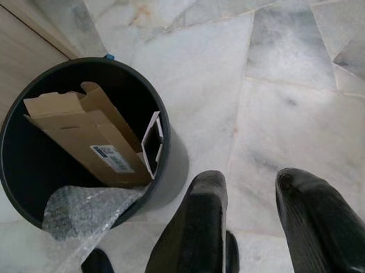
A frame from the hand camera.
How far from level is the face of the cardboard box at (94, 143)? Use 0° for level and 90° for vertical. 60°.
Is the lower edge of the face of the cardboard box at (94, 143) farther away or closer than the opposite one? Farther away.
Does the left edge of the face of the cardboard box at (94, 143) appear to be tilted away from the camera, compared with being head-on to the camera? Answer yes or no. Yes.
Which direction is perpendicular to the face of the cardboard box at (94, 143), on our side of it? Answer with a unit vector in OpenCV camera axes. [-0.15, 0.73, -0.66]
